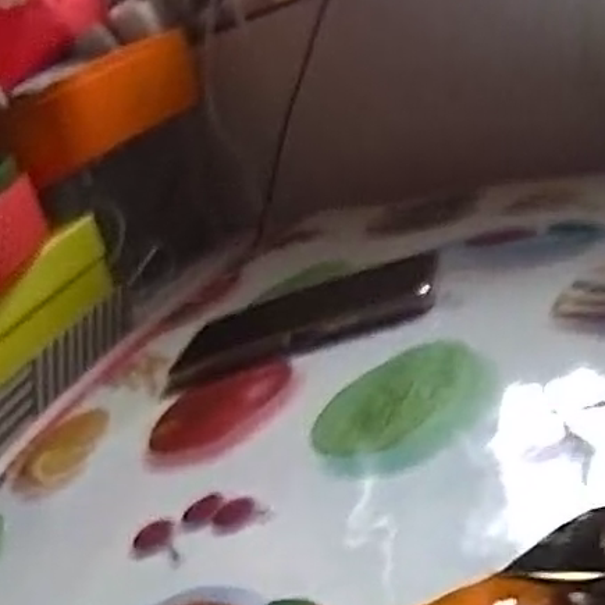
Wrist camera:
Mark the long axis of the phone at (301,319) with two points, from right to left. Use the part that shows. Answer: (442,276) and (162,370)
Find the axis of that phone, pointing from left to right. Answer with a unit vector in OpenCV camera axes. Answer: x=0.92, y=-0.27, z=-0.29
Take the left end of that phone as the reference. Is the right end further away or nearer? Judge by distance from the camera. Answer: nearer
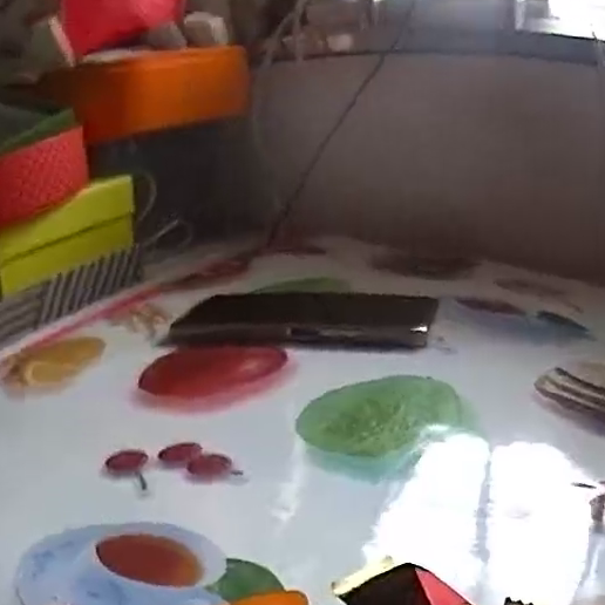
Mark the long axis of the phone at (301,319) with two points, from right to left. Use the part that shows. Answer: (436,324) and (166,323)
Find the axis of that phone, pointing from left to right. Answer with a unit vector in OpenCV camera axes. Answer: x=0.97, y=0.01, z=-0.26
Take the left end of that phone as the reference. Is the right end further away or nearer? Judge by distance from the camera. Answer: nearer
